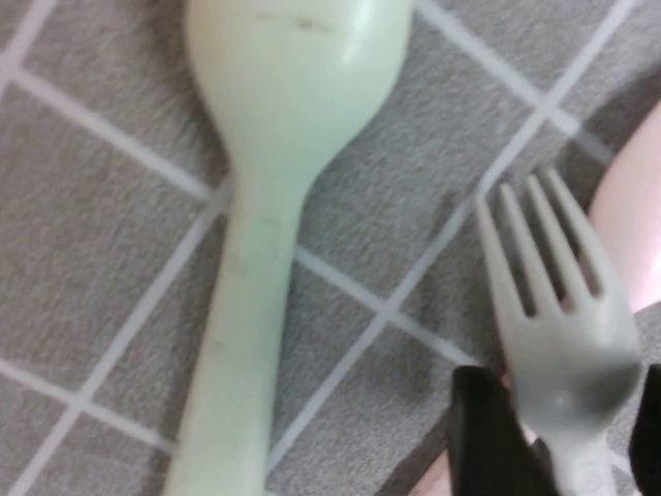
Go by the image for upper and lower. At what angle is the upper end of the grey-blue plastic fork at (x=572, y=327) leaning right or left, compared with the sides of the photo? 1° left
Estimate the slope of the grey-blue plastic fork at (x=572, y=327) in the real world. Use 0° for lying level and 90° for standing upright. 23°
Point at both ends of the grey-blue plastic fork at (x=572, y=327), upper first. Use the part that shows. (x=570, y=168) and (x=574, y=495)
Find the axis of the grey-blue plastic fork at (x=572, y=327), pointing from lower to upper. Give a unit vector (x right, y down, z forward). x=0.02, y=-0.99, z=0.11
